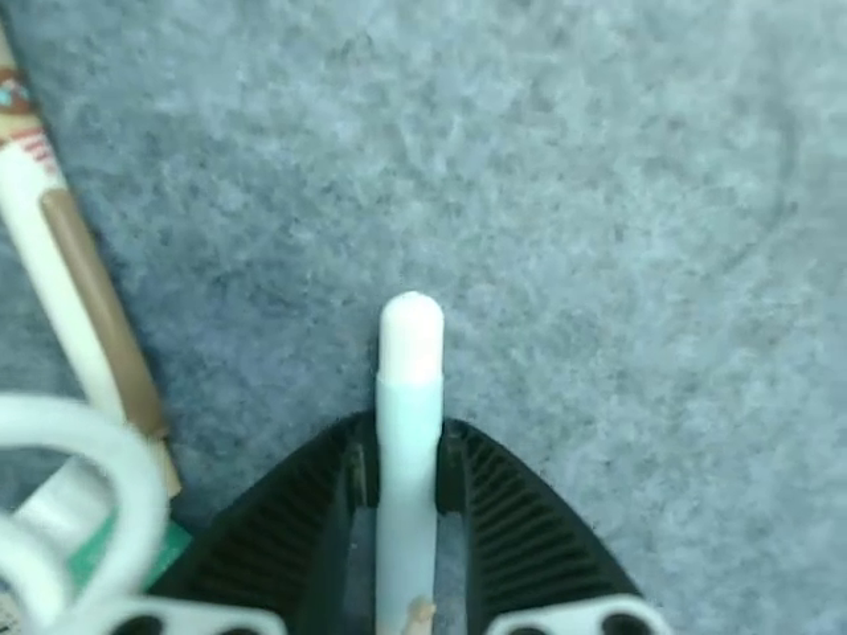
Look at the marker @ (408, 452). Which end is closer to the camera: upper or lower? upper
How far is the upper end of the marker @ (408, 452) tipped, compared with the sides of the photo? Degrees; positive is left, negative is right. -2
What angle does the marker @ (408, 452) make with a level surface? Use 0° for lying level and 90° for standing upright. 2°
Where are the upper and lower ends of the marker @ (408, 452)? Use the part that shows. (412, 292) and (402, 634)
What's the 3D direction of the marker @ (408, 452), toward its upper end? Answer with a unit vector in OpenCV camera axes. [0.03, -0.95, -0.30]
